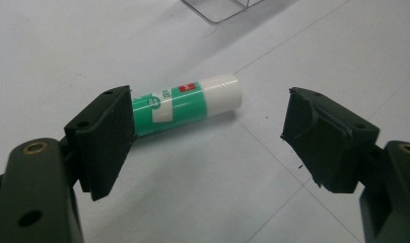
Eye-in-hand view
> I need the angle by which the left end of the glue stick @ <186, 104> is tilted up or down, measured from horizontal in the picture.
17° down
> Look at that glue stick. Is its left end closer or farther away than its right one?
closer
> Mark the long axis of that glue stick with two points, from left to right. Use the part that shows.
<132, 121> and <241, 87>
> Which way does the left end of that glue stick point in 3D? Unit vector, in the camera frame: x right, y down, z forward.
[-0.91, 0.31, -0.26]
